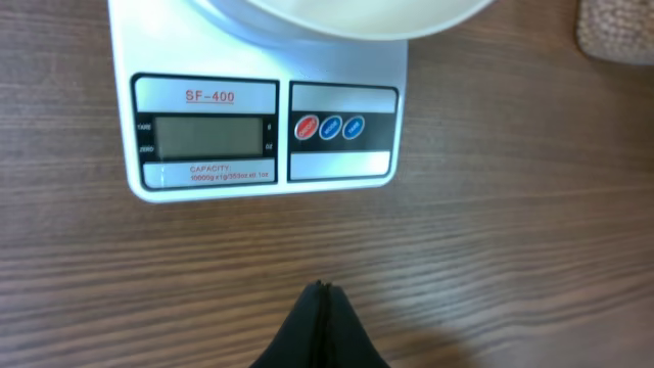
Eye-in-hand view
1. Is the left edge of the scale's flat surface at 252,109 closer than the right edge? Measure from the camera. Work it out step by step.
Normal (right, down, forward): (0.38, 0.27, -0.89)
Result: yes
